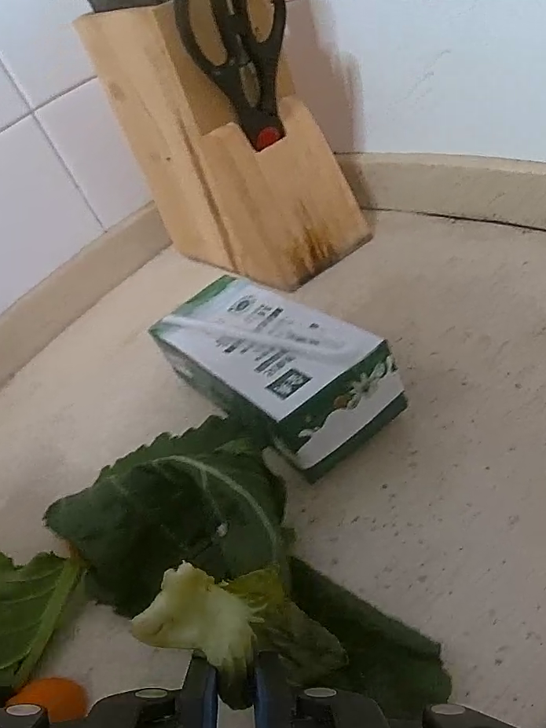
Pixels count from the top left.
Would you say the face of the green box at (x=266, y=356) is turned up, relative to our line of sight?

Yes

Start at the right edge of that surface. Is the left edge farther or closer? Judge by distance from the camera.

Farther

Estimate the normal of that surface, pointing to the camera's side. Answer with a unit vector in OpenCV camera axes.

x=-0.39, y=-0.75, z=-0.54

